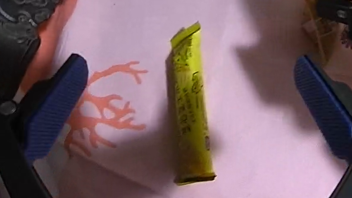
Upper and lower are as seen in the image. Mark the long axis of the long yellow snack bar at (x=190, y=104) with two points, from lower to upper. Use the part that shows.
(x=197, y=184) and (x=184, y=23)

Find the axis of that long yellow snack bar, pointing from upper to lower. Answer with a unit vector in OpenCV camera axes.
[0.05, 0.96, -0.28]

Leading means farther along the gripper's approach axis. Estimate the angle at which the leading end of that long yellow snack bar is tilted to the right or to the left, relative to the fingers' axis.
To the left by 5 deg.

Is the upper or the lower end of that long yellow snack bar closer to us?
The lower end.

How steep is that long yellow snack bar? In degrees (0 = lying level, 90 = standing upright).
0 deg.

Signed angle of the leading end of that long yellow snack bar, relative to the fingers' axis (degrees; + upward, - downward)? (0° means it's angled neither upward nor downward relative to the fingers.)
32

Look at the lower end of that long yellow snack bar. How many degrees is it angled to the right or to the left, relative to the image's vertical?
To the right by 5 deg.

